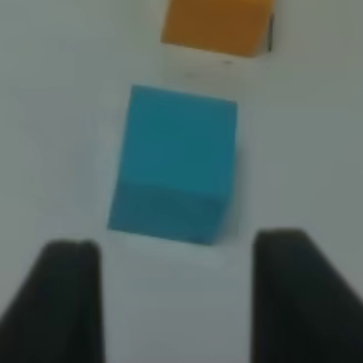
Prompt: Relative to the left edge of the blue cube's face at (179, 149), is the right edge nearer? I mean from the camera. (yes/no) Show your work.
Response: Normal (right, down, forward): (0.14, -0.40, -0.90)
Result: no

